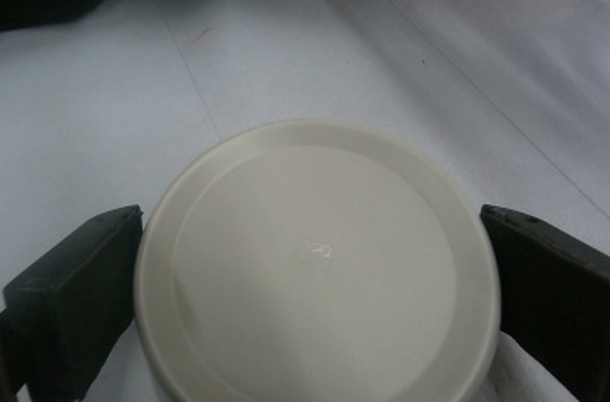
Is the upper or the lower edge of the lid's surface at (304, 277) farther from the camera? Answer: The upper edge.
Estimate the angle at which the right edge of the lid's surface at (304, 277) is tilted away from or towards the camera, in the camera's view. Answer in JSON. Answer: {"direction": "away", "degrees": 2}
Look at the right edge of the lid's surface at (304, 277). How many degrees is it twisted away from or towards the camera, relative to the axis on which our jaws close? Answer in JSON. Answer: {"direction": "towards", "degrees": 3}
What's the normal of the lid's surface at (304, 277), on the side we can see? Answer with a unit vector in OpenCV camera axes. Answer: (0.04, -0.48, -0.87)
